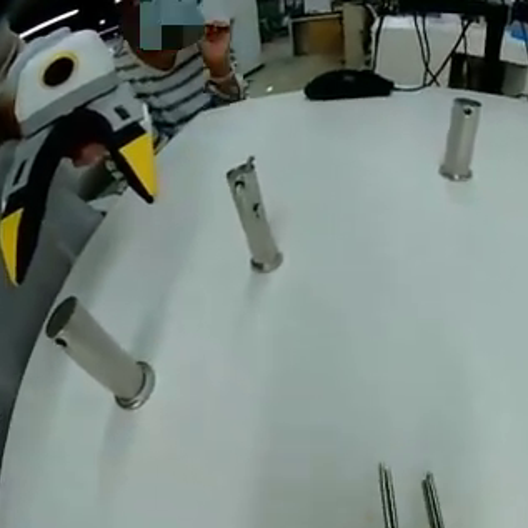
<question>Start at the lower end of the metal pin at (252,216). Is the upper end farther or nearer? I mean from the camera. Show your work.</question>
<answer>Ends: upper (236,162); lower (270,271)
Axis, lower to upper (right, down, forward): (-0.26, -0.70, -0.66)
Result: Nearer.</answer>
